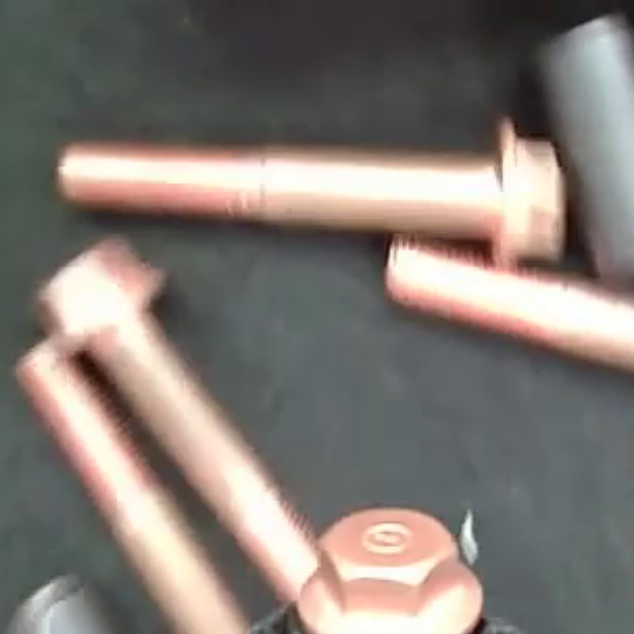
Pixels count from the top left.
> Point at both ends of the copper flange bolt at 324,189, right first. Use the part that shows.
566,203 and 58,173
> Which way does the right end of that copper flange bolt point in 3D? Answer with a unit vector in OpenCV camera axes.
[1.00, 0.03, -0.07]
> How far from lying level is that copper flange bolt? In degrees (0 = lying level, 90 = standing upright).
1°
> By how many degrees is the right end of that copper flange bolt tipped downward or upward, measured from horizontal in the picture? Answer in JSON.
{"direction": "down", "degrees": 3}
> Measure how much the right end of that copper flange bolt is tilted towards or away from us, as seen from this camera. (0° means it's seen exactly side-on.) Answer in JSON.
{"direction": "towards", "degrees": 4}
